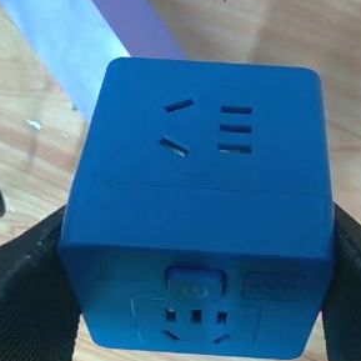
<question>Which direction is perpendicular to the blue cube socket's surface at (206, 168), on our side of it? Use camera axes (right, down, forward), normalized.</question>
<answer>x=-0.02, y=-0.58, z=-0.82</answer>
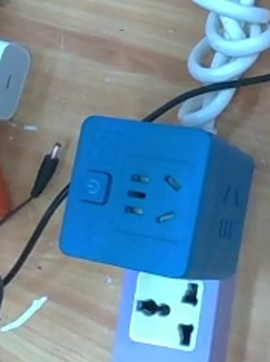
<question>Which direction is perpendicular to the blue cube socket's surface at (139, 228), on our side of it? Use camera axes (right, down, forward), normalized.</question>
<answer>x=-0.44, y=-0.14, z=-0.89</answer>
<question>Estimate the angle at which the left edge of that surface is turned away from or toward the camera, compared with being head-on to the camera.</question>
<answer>26 degrees away from the camera</answer>
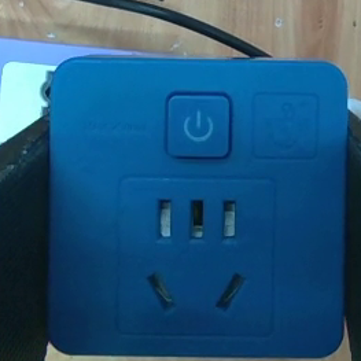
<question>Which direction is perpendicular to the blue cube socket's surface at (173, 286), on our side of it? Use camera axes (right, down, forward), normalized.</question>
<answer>x=-0.07, y=0.25, z=-0.97</answer>
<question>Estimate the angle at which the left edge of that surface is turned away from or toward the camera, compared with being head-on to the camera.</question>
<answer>5 degrees away from the camera</answer>
